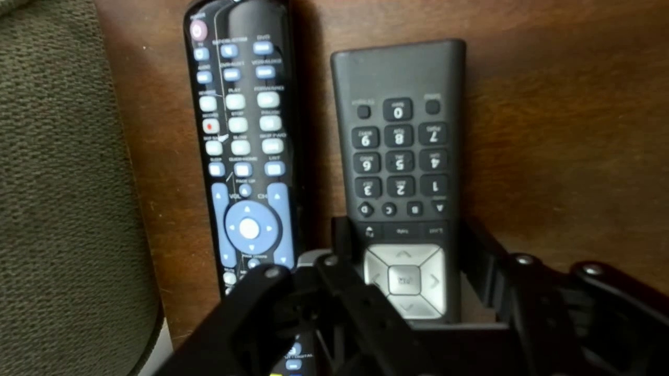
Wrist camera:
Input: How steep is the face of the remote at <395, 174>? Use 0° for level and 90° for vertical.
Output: 4 degrees
